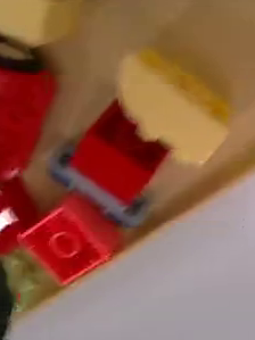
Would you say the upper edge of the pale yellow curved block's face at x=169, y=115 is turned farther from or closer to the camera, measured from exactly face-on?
closer
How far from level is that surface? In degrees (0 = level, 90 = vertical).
2 degrees
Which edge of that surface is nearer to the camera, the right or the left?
the right edge
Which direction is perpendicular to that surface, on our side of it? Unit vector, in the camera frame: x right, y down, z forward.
(-0.29, 0.40, -0.87)
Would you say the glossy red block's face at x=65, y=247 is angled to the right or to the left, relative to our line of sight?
left
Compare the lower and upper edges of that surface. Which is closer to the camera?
the upper edge
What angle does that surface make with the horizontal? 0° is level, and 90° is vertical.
5 degrees
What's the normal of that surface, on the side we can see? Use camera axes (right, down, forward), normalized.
(-0.24, 0.38, -0.89)
